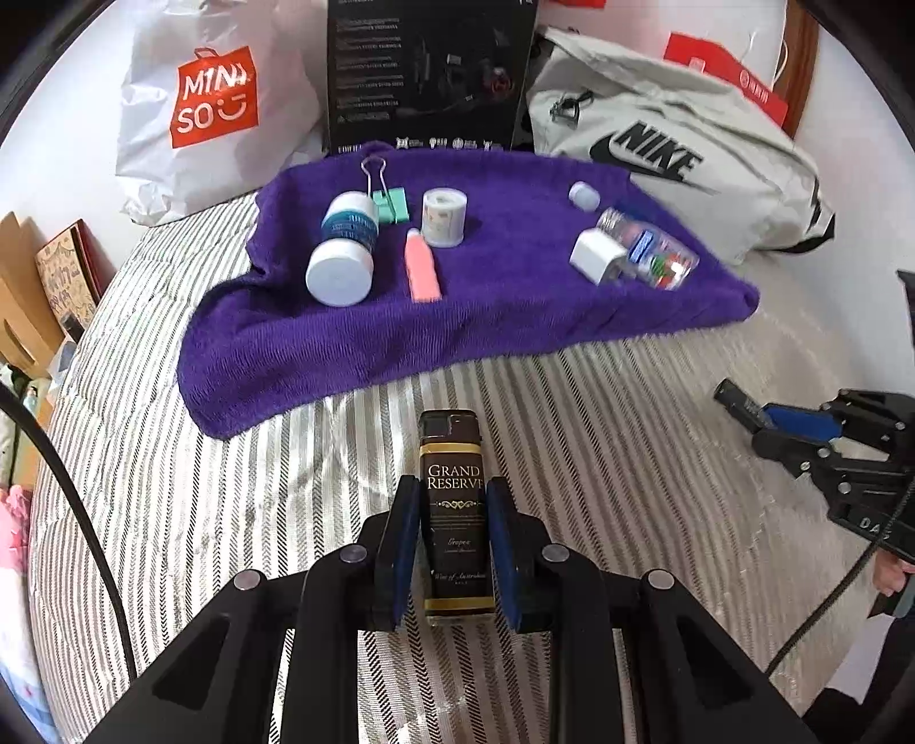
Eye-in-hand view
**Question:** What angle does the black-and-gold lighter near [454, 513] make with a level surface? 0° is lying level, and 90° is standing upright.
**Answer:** 1°.

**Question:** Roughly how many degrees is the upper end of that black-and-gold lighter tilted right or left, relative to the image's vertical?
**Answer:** 3° left.

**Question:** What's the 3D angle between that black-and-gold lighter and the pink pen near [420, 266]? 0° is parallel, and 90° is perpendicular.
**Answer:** 8°.

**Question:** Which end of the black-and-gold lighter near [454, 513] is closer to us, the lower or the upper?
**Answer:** The lower end.

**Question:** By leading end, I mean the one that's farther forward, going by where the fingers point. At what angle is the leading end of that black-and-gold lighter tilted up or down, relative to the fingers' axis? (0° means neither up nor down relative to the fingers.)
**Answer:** 43° up.

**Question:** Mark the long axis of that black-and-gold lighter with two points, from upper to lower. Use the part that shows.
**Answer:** [450, 409] and [459, 617]

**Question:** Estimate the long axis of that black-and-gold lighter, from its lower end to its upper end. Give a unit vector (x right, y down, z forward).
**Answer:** x=-0.05, y=-0.81, z=0.58

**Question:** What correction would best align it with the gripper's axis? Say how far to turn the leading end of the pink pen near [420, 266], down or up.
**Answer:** Turn it 43° down.

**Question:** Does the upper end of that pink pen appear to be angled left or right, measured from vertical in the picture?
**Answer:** Left.

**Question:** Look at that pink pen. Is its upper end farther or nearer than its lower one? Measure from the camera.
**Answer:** Farther.

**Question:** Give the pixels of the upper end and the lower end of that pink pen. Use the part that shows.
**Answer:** [412, 230] and [427, 301]

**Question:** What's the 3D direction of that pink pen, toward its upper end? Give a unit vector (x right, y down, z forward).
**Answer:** x=-0.19, y=-0.80, z=0.57

